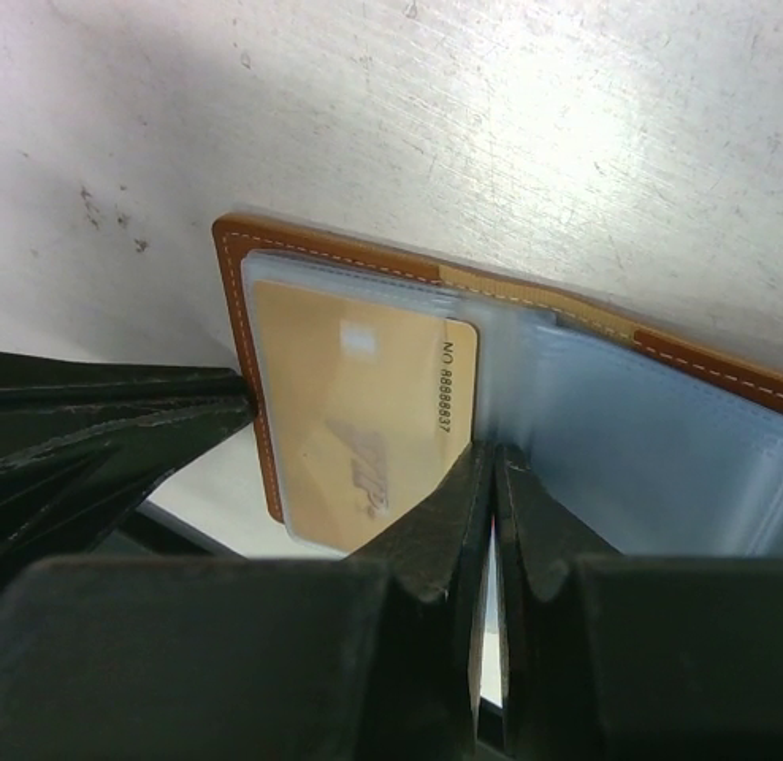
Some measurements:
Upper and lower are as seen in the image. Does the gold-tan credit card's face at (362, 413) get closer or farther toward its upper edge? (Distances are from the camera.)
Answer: closer
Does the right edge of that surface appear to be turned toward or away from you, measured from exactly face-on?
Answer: toward
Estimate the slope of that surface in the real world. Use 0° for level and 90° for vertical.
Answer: 2 degrees
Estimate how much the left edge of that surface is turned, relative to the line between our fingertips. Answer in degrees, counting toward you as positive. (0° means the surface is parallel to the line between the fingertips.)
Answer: -20
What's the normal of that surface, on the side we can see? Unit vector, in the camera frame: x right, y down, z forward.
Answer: [-0.48, 0.49, -0.73]
